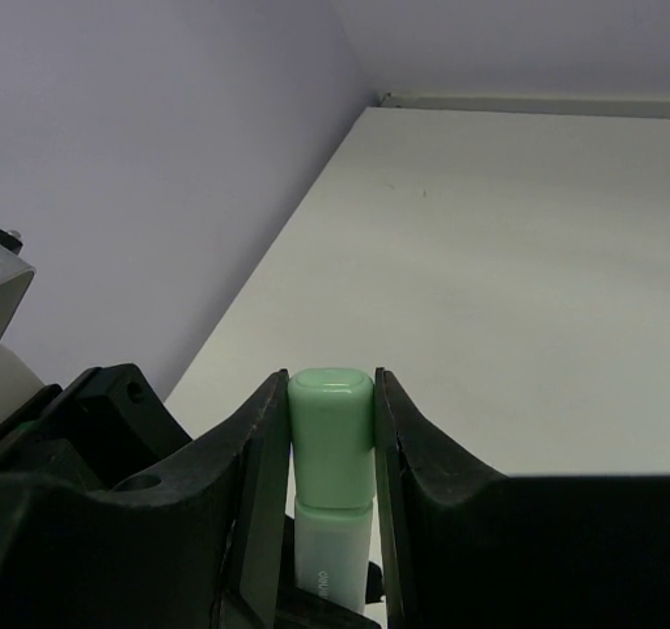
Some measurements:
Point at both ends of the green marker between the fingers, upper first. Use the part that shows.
x=333, y=368 and x=332, y=612
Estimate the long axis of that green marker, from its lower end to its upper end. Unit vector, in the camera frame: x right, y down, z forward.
x=0.01, y=-0.92, z=-0.40
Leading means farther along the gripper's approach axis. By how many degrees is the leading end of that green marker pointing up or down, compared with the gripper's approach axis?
up by 64 deg
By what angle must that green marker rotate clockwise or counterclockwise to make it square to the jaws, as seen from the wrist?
turn it counterclockwise by 2 deg
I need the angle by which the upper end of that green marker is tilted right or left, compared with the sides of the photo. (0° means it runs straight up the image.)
0 deg
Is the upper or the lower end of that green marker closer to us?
upper
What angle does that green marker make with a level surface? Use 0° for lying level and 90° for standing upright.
48 deg
